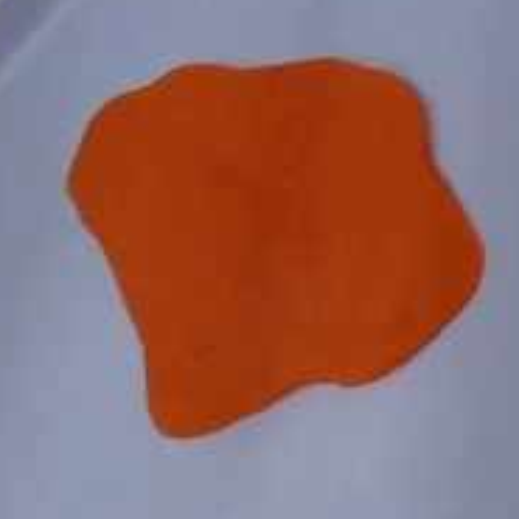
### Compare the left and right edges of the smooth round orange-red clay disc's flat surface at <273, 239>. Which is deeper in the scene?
Left

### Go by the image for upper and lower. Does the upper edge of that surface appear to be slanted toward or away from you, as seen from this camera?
Away

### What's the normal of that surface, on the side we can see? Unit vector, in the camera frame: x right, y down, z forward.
[-0.52, -0.11, -0.84]

